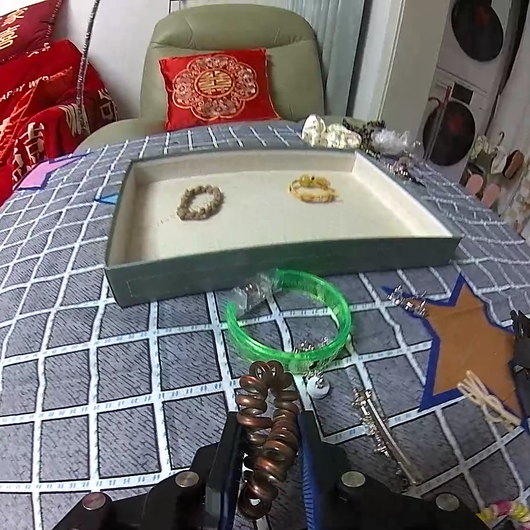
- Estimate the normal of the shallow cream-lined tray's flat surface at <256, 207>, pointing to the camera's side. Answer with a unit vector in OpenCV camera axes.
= [0.08, -0.77, -0.63]
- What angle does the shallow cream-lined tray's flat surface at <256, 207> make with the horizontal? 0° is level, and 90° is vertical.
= 0°
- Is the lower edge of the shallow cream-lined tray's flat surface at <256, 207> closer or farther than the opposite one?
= closer
